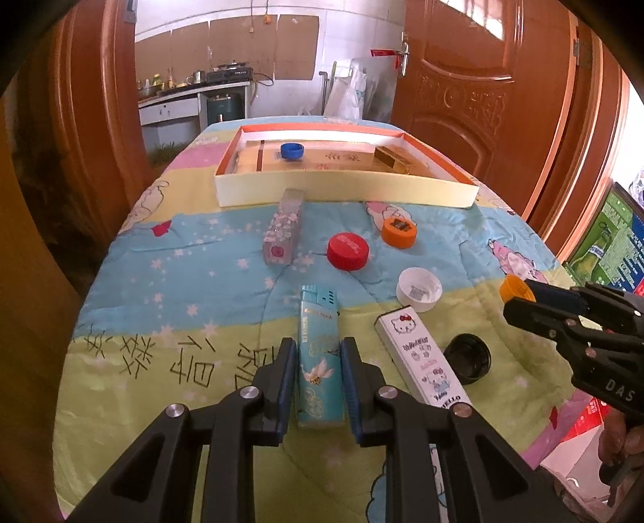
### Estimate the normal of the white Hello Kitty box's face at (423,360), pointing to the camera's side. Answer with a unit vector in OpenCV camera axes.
x=0.06, y=-0.73, z=-0.69

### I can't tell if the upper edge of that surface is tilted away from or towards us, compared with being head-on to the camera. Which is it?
Away.

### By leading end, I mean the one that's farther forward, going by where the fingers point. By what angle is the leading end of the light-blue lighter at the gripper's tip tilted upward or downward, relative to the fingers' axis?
Up by 38°.

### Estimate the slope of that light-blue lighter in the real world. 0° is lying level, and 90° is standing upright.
5°.

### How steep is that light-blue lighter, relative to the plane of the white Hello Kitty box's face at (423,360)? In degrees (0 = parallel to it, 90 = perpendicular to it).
5°.

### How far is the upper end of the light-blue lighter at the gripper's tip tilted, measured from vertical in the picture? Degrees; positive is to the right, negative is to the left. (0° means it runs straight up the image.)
0

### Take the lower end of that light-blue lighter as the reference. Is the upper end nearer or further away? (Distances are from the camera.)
Further away.

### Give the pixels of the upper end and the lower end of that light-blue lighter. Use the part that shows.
(319,285) and (319,426)

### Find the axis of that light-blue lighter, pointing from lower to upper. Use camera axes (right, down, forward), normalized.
x=-0.01, y=-0.75, z=0.66

